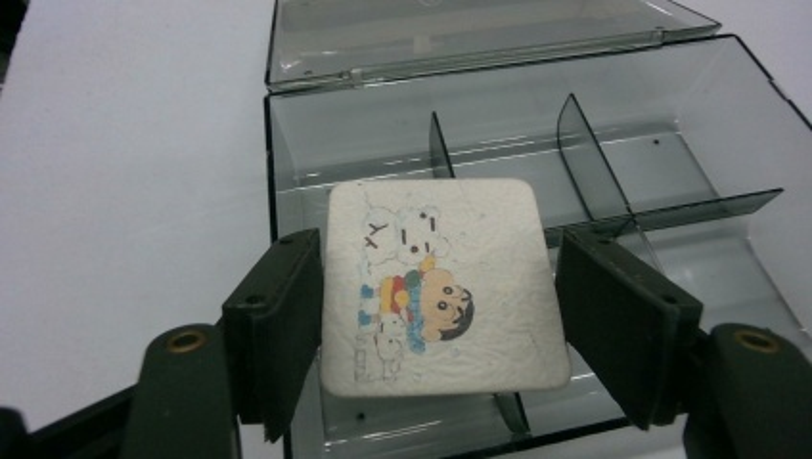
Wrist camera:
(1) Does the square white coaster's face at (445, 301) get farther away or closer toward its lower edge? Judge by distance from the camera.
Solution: closer
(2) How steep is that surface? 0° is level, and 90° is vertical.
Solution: 4°
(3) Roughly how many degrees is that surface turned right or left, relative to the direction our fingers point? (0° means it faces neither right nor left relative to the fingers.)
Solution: right by 2°
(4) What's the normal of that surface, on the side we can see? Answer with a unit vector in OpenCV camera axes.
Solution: [0.02, -0.40, -0.92]
